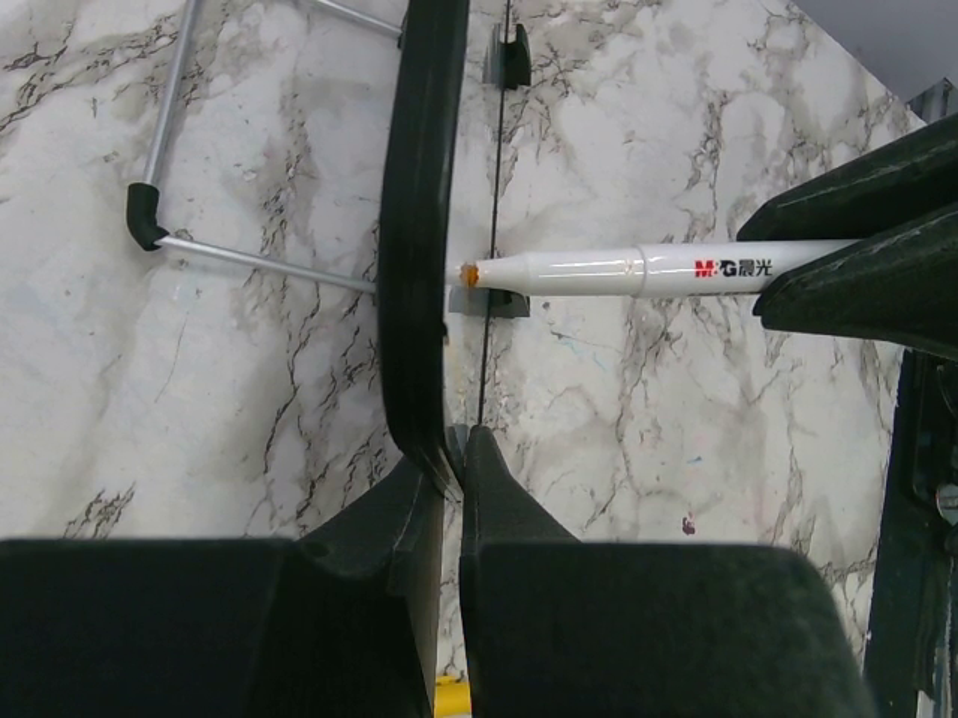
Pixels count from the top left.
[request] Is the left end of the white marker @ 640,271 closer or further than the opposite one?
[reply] closer
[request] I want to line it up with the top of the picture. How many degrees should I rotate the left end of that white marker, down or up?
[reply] turn it 3 degrees up
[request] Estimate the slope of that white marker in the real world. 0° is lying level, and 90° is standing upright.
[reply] 18 degrees
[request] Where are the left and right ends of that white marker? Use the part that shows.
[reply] 458,279 and 853,262
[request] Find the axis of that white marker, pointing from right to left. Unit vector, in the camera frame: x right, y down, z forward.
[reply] [-0.99, 0.06, -0.11]
